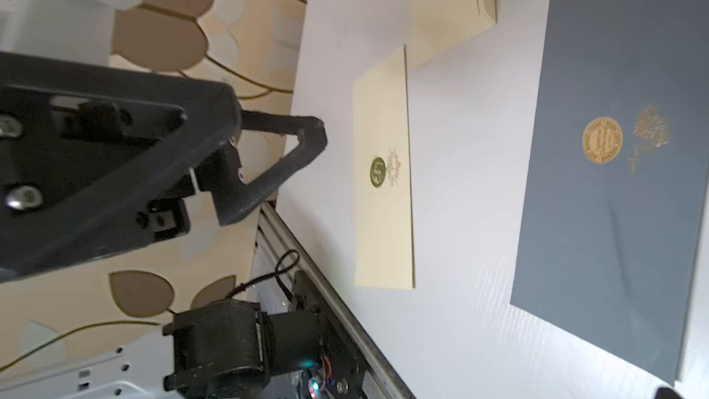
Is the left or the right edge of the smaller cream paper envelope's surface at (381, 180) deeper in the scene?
left
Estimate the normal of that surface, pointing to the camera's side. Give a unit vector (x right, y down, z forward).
[-0.89, -0.04, -0.45]
